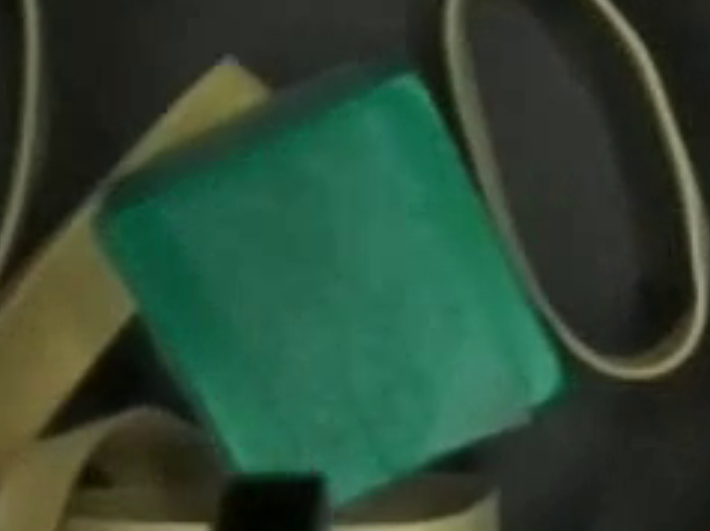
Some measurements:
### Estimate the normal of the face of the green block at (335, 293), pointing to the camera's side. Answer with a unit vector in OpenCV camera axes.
[0.03, 0.16, -0.99]

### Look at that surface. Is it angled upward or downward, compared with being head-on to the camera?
Downward.

